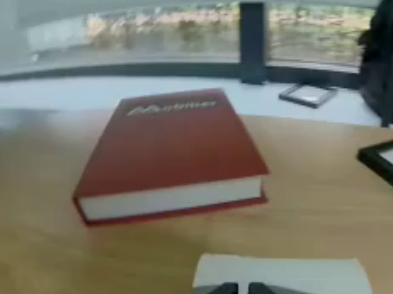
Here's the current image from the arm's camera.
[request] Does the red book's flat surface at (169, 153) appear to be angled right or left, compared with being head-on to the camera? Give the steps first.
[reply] Normal (right, down, forward): (-0.12, -0.85, -0.51)
Result: Left
